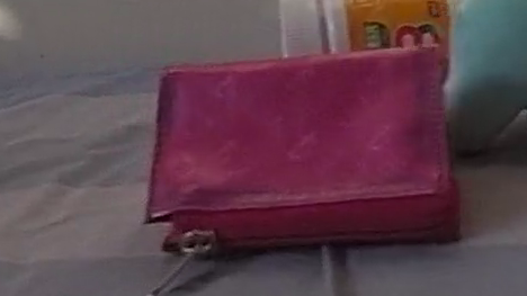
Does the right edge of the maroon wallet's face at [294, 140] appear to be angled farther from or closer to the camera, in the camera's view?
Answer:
closer to the camera
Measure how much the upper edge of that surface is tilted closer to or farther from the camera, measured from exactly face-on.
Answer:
31 deg farther from the camera
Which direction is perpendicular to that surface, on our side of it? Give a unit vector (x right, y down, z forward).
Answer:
[-0.20, -0.50, -0.84]
